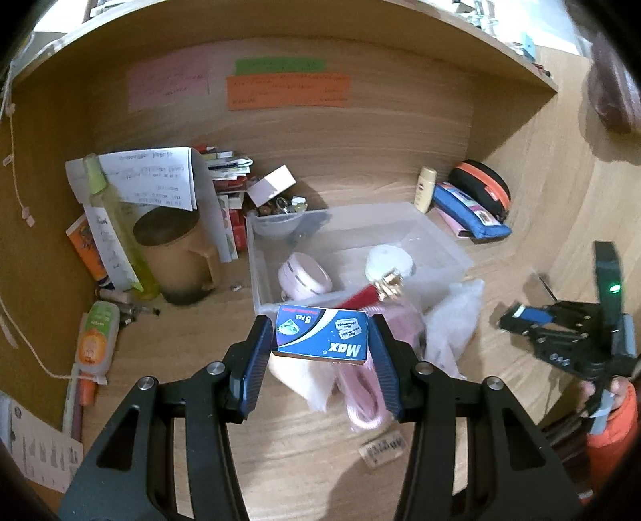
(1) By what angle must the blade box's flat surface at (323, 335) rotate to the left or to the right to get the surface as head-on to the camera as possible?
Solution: turn it 2 degrees left
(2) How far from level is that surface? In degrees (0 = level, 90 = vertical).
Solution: 9 degrees
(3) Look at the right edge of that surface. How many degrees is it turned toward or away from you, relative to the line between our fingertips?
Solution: 1 degree away
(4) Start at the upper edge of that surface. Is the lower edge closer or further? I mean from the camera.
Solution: closer
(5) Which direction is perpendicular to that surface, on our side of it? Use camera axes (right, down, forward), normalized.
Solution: [0.03, -0.66, -0.75]
